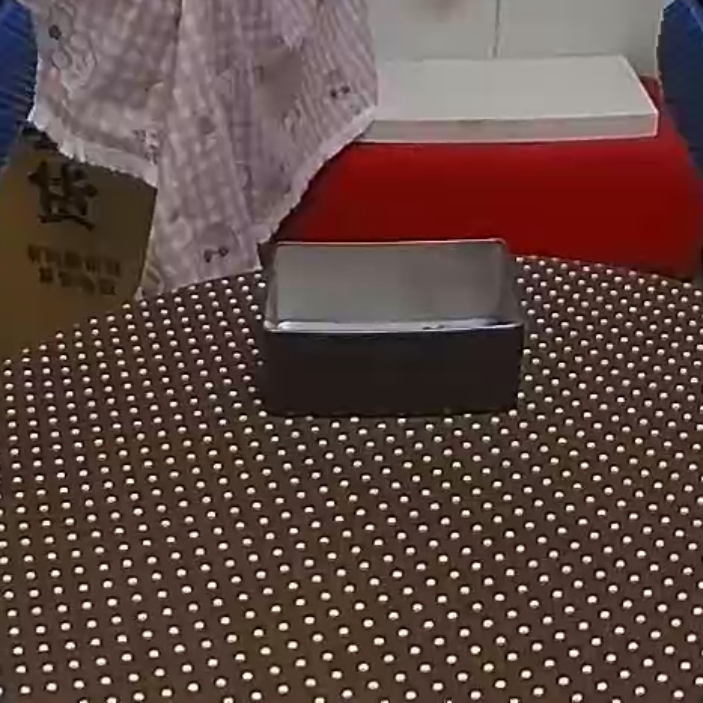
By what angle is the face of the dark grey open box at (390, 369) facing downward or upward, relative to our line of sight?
41° down.
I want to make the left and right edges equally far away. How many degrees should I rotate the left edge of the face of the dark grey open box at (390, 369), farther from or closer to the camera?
Turn it 2° farther from the camera.
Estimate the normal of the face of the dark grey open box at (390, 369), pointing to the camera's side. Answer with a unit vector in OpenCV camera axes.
[-0.01, 0.64, -0.77]
